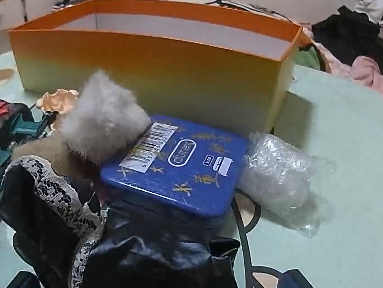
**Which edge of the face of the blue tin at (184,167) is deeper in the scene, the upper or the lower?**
the upper edge

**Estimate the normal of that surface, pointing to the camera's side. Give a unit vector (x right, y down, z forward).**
x=0.08, y=-0.78, z=-0.62

